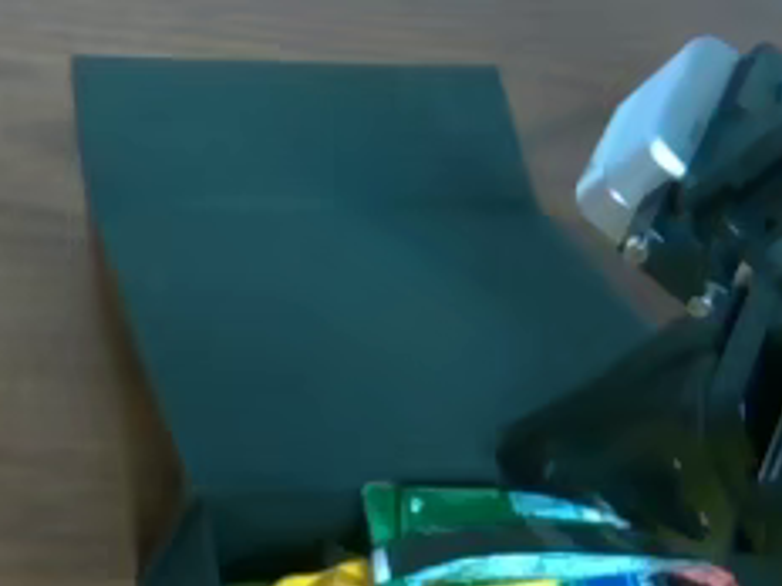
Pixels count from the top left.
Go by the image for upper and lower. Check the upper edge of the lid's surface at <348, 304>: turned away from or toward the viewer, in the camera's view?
away
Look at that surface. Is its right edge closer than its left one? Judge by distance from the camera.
no
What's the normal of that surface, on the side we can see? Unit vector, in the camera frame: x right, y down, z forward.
x=0.23, y=-0.86, z=-0.46
